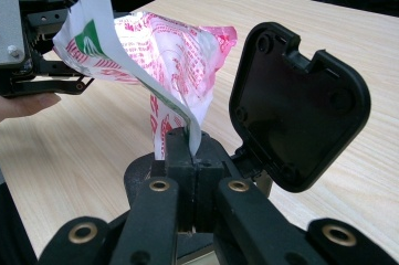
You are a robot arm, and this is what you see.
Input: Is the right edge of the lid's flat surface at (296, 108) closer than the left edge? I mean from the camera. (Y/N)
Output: Y
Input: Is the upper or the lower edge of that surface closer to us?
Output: The upper edge
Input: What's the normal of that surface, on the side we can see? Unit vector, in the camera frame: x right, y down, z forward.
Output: [-0.91, 0.25, -0.34]
